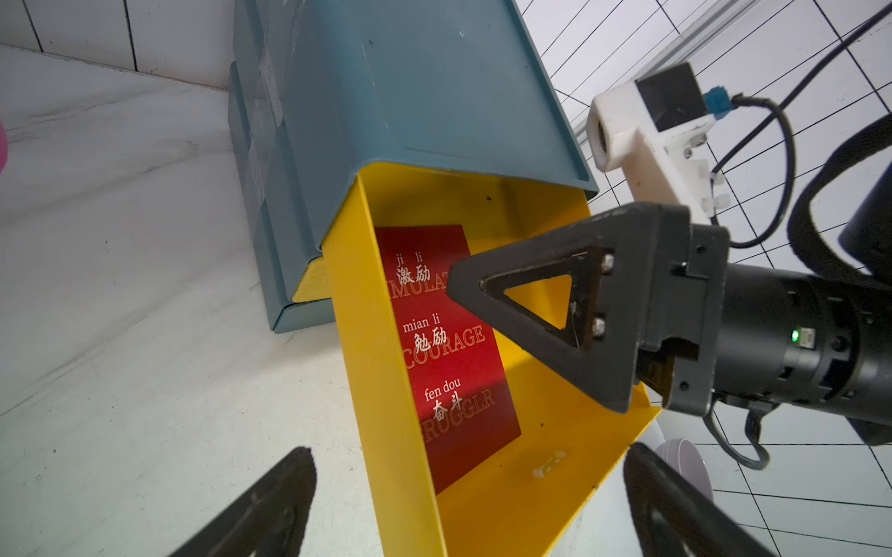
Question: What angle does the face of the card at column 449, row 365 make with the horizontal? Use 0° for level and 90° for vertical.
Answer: 7°

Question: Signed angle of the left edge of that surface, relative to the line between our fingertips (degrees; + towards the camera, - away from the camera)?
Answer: 40

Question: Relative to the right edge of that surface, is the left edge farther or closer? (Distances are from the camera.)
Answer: closer

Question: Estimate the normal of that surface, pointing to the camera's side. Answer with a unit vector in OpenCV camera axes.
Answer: [0.62, -0.26, -0.74]

